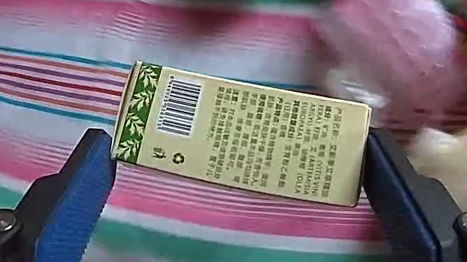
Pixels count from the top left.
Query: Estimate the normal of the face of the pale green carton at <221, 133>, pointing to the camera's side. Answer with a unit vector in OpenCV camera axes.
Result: x=-0.10, y=-0.28, z=-0.95
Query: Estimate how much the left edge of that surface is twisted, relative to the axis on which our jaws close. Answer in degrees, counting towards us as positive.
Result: -6
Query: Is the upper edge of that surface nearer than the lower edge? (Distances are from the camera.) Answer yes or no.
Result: No
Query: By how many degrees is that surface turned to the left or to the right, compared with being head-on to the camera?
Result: To the left by 8°
